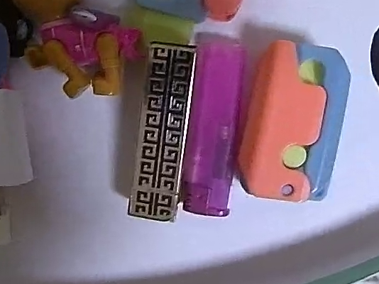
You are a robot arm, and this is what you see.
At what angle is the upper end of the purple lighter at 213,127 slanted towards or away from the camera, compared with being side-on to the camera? 3 deg towards
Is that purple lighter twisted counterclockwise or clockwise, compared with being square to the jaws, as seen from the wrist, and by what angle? 11 deg clockwise
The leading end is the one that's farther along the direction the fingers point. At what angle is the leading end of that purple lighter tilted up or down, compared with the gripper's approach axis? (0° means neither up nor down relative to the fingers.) 48 deg up
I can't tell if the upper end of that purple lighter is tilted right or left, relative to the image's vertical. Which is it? right
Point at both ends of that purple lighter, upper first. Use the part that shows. 225,37 and 200,214
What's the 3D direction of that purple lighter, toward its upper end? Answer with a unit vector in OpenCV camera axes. (0.14, -0.99, -0.09)
